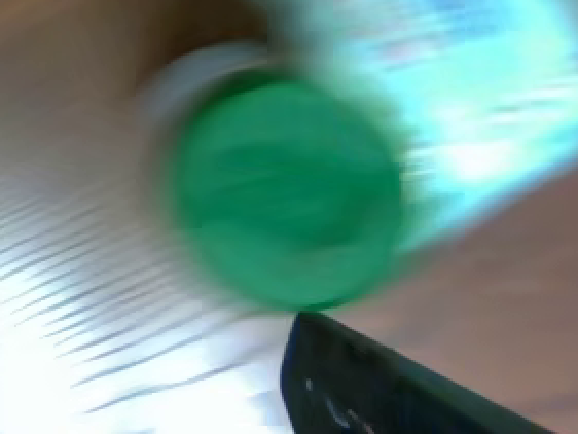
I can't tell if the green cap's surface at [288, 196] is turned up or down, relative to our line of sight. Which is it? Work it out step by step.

Normal (right, down, forward): (0.27, 0.23, -0.94)
Result: Down

